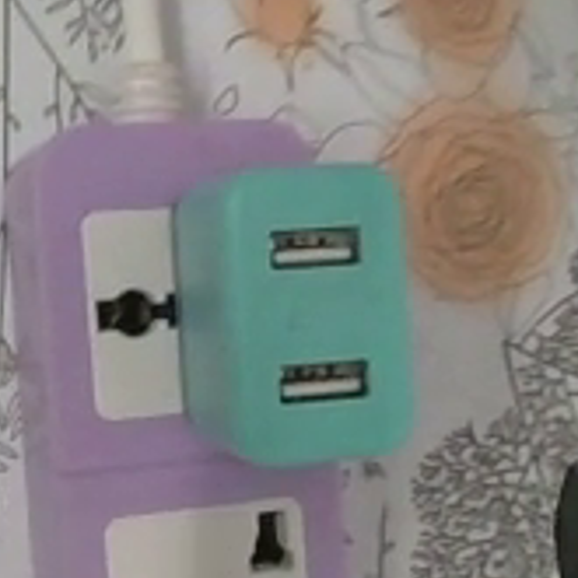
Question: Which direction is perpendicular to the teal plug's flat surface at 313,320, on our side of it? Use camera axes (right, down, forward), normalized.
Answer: [0.26, 0.00, -0.96]

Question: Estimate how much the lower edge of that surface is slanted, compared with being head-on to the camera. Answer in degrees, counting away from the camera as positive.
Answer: 1

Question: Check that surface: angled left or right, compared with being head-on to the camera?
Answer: Right.

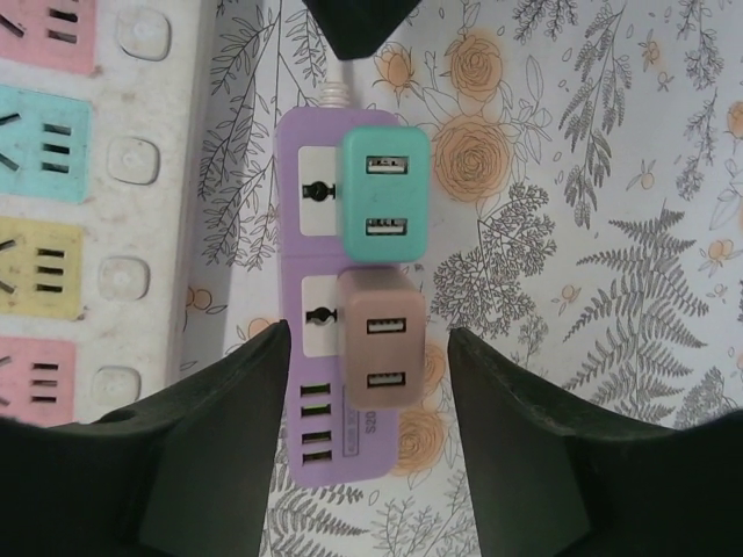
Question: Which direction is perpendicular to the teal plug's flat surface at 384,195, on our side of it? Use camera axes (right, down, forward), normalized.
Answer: [0.16, 0.20, -0.97]

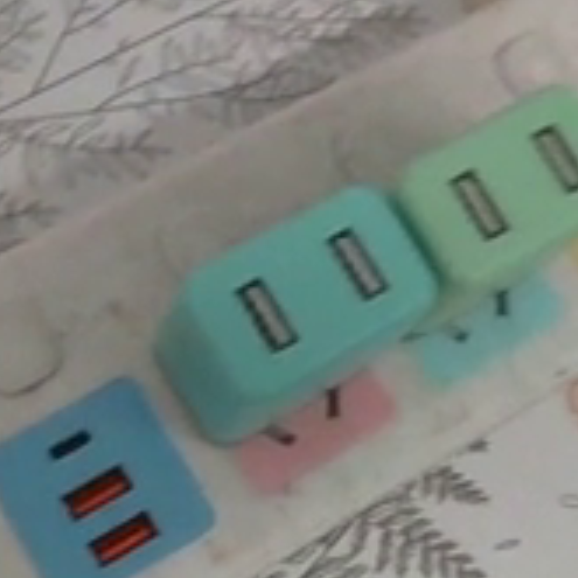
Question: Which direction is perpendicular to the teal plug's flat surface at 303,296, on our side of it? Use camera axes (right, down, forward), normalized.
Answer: [0.18, -0.28, -0.94]

